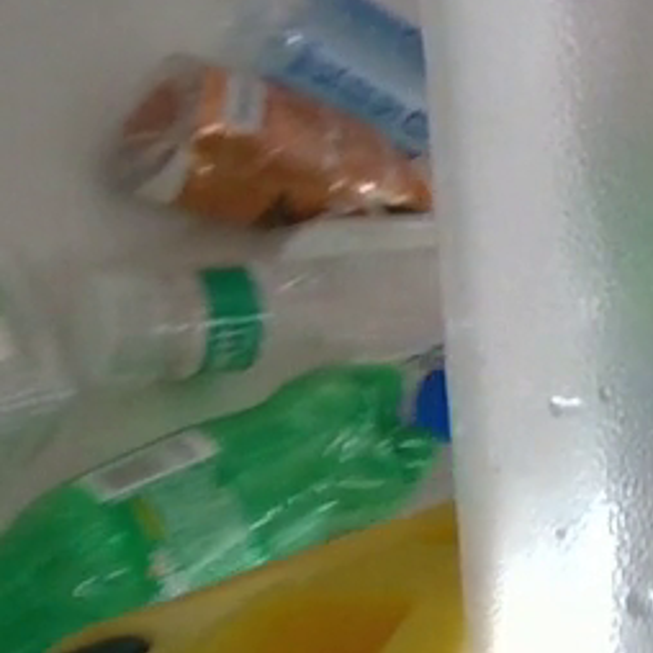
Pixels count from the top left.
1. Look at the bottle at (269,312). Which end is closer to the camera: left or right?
left
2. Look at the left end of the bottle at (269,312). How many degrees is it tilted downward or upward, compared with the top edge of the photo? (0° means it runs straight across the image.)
8° down
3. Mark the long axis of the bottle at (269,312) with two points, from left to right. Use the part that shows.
(70,339) and (439,288)
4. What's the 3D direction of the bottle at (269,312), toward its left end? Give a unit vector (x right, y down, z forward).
x=-0.88, y=0.12, z=-0.46
